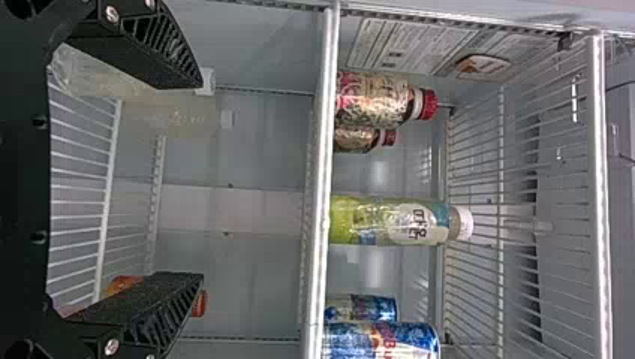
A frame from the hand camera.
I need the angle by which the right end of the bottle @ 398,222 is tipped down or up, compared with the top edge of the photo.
0°

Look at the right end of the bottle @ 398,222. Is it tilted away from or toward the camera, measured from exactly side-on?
away

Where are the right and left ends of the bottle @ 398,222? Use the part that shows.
472,221 and 330,222

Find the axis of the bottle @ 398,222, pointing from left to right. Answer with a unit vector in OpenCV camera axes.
[1.00, 0.01, 0.08]

